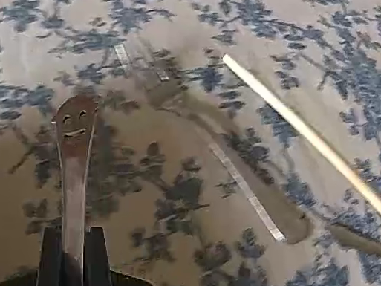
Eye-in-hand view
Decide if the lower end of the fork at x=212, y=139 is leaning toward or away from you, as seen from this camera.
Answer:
Toward me.
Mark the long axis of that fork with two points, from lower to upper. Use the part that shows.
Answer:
x=300, y=241 and x=119, y=41
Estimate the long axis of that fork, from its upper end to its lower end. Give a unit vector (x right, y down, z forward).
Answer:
x=0.62, y=0.70, z=-0.36
